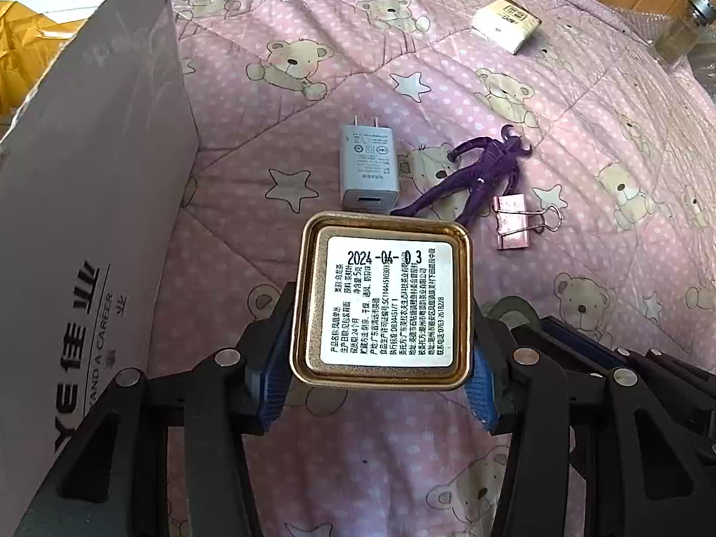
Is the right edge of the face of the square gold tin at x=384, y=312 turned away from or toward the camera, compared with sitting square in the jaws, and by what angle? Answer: Away from the camera by 6°
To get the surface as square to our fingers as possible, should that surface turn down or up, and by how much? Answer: Turn it down by 39°
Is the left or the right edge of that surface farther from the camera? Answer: The right edge
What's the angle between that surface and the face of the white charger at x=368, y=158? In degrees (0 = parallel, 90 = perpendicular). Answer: 5°
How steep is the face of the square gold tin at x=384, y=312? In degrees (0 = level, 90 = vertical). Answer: 7°
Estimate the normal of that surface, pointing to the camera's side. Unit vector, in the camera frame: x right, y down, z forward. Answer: (0.07, -0.22, -0.97)
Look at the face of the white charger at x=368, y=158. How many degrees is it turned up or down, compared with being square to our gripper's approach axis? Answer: Up by 43°
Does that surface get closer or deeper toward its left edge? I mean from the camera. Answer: Closer
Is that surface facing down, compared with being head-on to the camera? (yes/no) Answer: No
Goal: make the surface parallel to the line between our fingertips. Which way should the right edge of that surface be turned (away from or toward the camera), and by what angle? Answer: Turn it toward the camera by 9°
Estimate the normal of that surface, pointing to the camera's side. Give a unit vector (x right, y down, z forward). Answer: (0.13, -0.27, -0.95)
